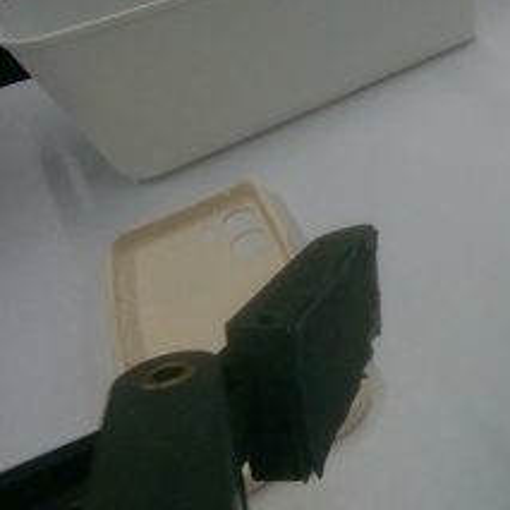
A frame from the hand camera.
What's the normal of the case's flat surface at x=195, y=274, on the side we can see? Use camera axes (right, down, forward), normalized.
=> (-0.38, -0.66, -0.65)
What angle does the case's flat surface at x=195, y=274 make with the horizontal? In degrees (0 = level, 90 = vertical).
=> 1 degree
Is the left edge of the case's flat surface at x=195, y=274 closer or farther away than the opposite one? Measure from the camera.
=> Farther away
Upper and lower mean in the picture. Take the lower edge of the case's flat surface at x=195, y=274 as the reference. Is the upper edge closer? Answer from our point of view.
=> No
